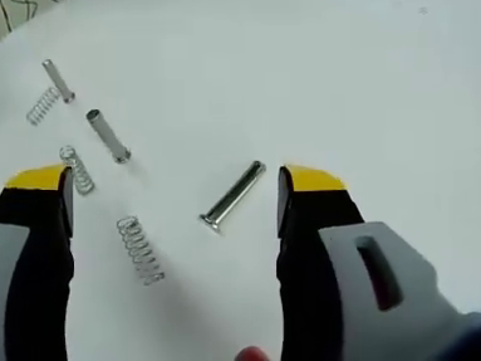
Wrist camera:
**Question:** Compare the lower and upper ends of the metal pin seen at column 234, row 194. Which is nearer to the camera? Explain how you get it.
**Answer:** Ends: upper column 261, row 162; lower column 206, row 224
Axis, lower to upper (right, down, forward): x=0.61, y=-0.72, z=0.34
Result: lower

